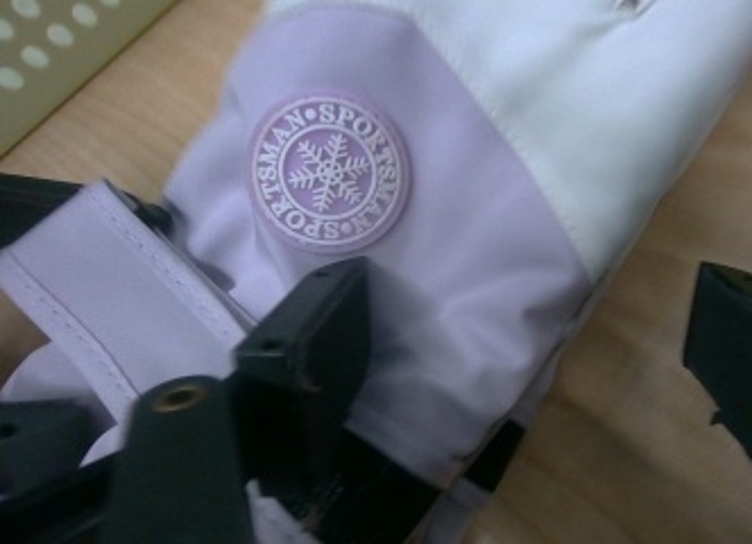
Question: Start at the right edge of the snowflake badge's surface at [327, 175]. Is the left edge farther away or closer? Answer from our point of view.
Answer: Farther away.

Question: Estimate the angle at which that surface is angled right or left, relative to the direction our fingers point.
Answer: Left by 5°.

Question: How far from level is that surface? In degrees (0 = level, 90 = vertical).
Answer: 24°.

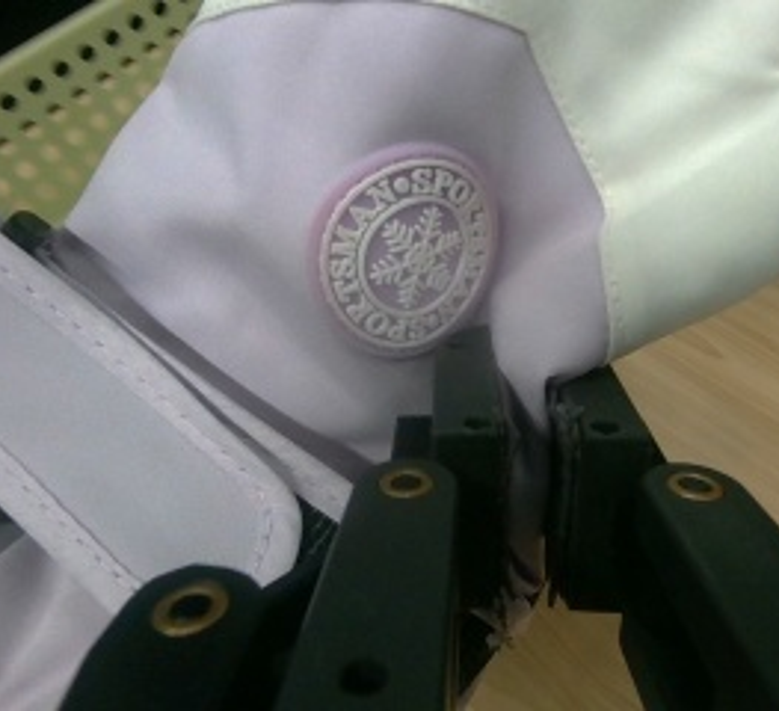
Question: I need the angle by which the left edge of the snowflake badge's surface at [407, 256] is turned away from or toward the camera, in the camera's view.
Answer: Toward by 8°.

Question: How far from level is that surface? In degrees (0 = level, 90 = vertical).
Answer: 61°.

